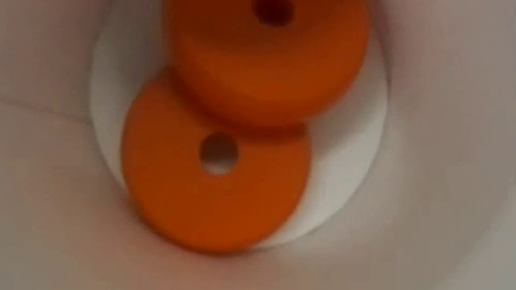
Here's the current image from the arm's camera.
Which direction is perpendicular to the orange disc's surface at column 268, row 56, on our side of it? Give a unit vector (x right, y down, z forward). (0.16, -0.22, -0.96)
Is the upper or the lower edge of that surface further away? upper
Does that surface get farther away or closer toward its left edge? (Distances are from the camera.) closer
